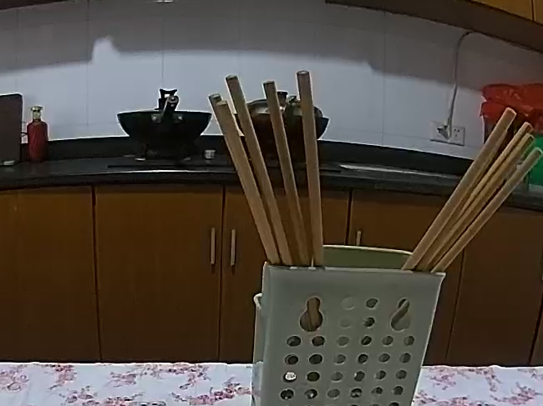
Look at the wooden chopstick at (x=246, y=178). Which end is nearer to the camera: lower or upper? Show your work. Ends: lower (x=275, y=264); upper (x=215, y=93)
Axis, upper to lower (right, down, forward): x=0.26, y=0.85, z=0.46
Result: the upper end
